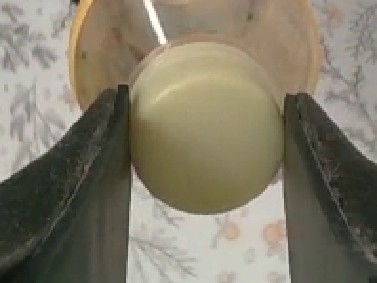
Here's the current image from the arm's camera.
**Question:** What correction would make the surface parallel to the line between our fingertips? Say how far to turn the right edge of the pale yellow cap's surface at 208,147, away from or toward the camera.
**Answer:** Turn it toward the camera by 4°.

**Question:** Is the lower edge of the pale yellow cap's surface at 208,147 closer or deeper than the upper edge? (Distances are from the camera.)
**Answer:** Deeper.

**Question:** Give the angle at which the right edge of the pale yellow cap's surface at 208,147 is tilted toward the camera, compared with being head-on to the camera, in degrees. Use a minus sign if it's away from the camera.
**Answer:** -3

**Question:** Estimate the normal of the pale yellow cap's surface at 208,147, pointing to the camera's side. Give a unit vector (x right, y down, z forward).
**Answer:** x=0.02, y=0.41, z=-0.91

